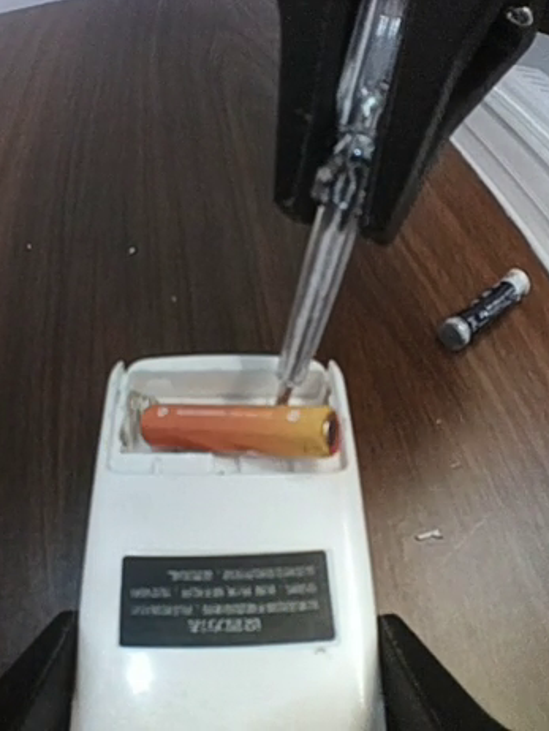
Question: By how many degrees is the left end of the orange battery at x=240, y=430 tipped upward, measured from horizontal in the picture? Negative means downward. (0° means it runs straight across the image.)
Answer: 4

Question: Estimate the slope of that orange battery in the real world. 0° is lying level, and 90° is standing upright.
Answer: 2°

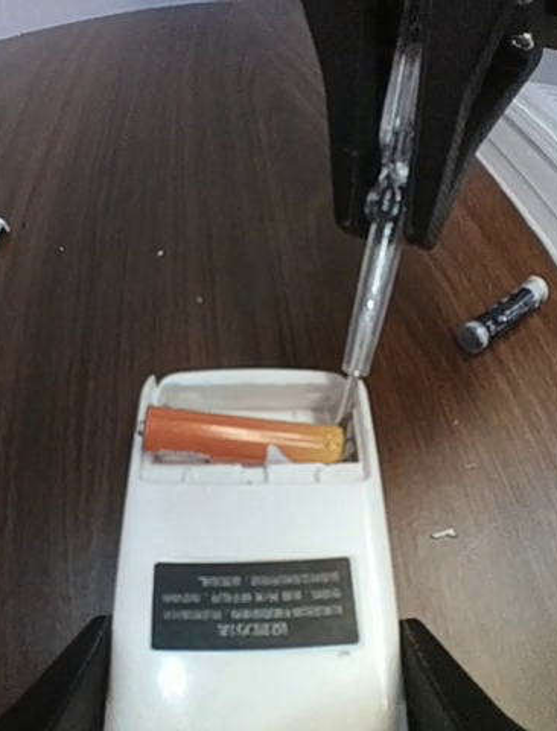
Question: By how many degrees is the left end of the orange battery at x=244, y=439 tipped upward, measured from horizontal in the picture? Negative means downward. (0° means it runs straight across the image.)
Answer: 4

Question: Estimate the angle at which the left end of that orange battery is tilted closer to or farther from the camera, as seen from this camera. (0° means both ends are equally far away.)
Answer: Closer by 7°

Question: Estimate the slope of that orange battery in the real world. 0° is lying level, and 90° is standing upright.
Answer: 11°

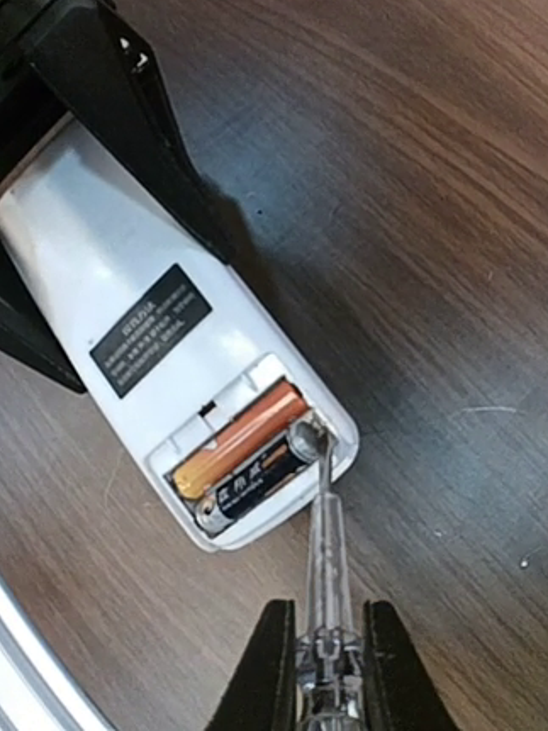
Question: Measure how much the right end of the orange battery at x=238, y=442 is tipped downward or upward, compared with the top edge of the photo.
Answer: Up by 39°

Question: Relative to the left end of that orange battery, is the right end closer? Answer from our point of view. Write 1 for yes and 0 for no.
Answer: 1

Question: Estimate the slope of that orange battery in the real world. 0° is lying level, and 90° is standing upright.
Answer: 12°

